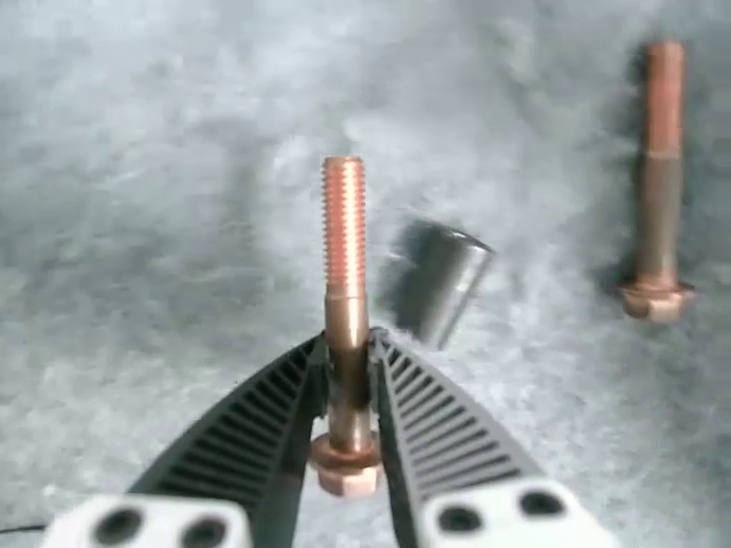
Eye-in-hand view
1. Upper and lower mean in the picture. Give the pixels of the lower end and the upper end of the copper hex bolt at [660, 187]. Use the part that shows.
[653, 322] and [667, 42]
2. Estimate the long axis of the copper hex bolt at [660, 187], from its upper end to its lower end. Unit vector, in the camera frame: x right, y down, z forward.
(0.09, 0.97, 0.24)
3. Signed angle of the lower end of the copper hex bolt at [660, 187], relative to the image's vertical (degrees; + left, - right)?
3
